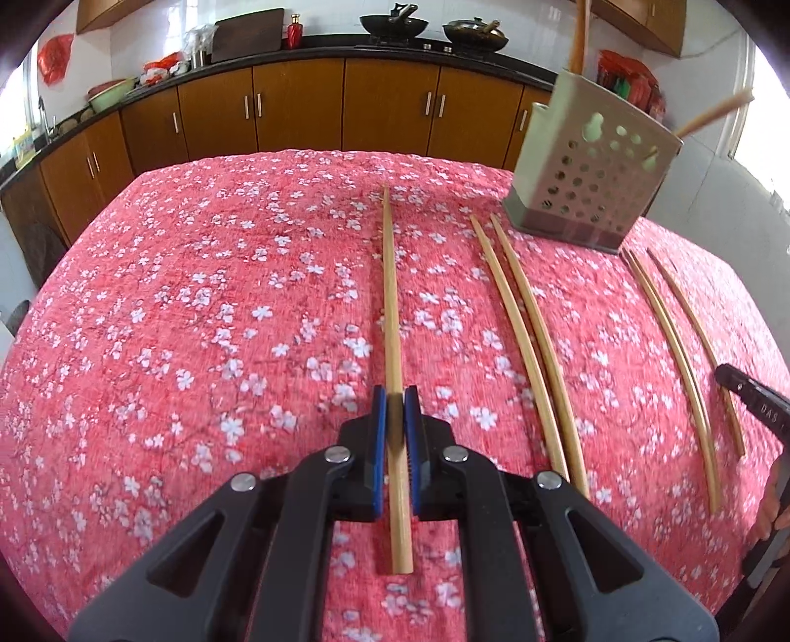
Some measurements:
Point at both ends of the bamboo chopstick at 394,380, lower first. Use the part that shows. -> 402,574 and 386,184
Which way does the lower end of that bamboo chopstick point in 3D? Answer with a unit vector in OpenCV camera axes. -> (0.04, 0.77, -0.63)
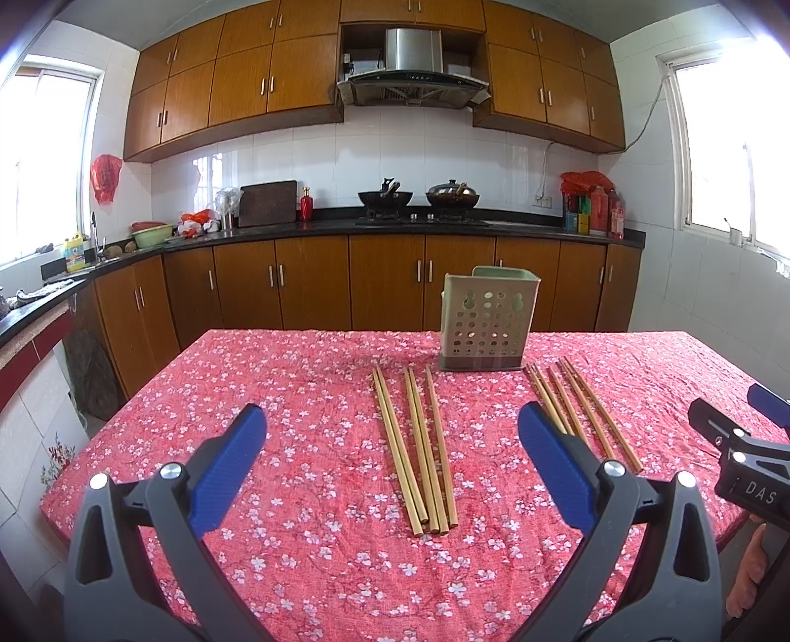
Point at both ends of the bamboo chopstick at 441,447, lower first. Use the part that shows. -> 454,527 and 427,365
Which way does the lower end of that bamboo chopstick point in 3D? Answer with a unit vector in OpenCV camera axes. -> (0.00, 0.36, -0.93)
